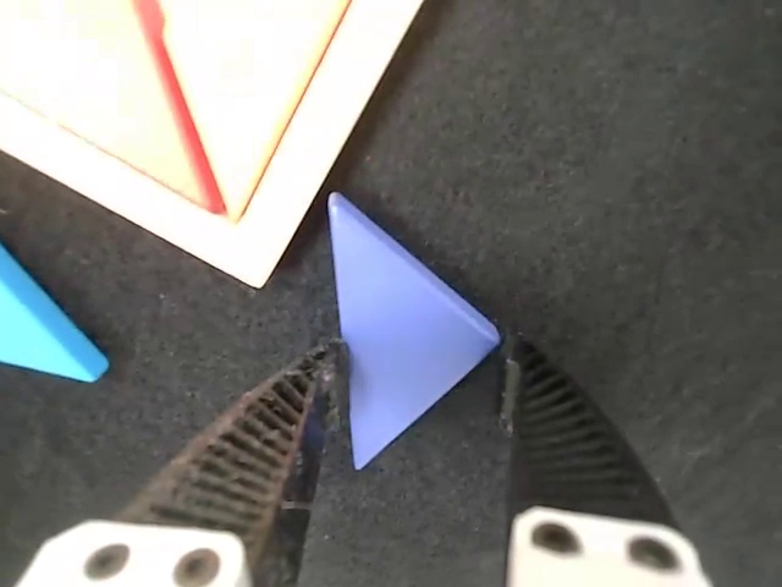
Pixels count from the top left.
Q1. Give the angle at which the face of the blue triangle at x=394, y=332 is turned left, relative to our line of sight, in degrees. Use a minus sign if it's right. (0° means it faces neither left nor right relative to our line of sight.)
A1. 5

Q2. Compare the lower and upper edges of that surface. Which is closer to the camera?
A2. the upper edge

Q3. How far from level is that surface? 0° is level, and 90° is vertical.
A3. 5 deg

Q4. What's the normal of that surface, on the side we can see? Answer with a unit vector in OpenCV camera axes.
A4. x=-0.09, y=0.37, z=-0.92

